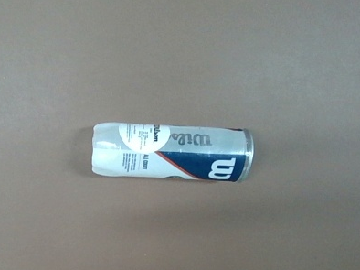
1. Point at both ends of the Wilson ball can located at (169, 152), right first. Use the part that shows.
(254, 156) and (91, 149)
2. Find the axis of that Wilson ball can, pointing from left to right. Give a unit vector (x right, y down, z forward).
[0.98, 0.07, 0.20]
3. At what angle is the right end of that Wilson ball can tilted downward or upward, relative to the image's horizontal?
Down by 3°
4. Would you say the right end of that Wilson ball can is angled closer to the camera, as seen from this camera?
No
